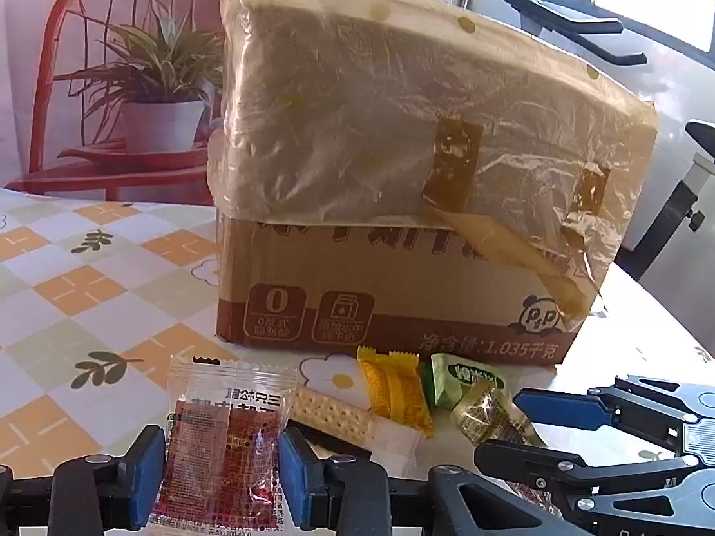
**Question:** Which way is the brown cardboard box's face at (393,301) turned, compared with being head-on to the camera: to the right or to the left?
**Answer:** to the right

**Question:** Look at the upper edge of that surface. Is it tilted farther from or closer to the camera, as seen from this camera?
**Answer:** closer to the camera

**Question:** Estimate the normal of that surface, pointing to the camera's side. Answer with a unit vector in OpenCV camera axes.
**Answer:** x=0.20, y=0.51, z=-0.84

